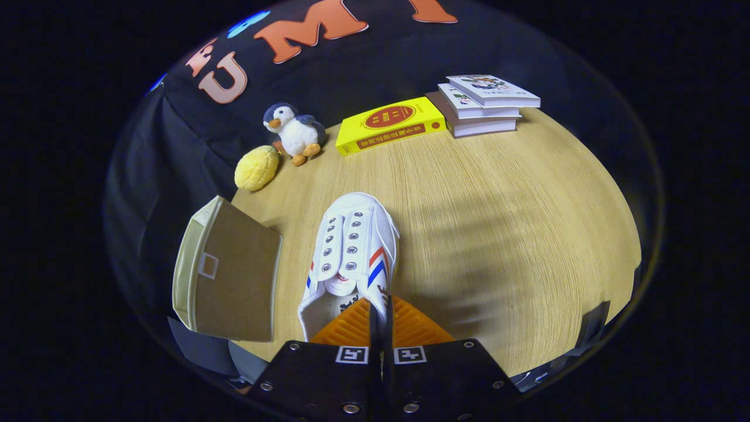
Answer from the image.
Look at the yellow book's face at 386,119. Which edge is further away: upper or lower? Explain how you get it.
Normal (right, down, forward): x=-0.37, y=-0.50, z=-0.78
Result: the upper edge
